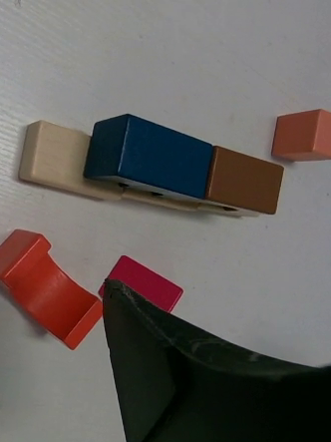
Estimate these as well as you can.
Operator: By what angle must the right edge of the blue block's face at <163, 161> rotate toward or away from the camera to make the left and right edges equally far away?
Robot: turn it 43° toward the camera
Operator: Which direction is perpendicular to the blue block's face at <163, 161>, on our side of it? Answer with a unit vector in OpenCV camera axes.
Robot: (0.69, 0.08, -0.72)
